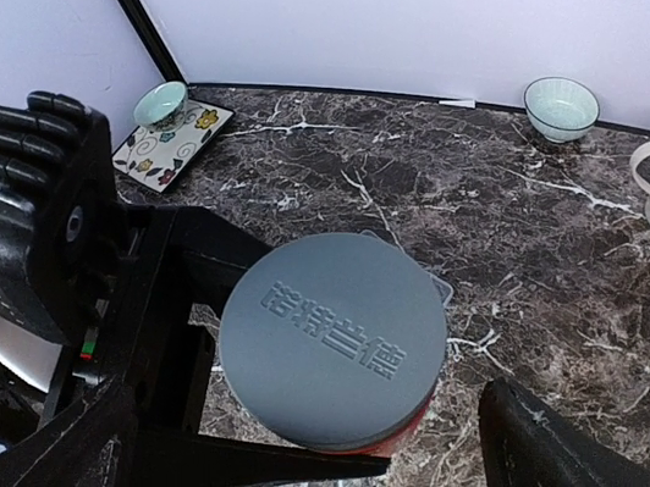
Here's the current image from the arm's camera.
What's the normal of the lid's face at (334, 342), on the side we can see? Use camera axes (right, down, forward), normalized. x=-0.19, y=-0.52, z=-0.83
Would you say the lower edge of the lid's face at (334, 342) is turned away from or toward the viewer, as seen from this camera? toward
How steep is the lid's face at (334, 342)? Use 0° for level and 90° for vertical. 3°
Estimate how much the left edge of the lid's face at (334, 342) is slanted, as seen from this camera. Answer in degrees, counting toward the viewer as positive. -10
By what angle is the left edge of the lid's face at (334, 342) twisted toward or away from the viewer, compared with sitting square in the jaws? 12° away
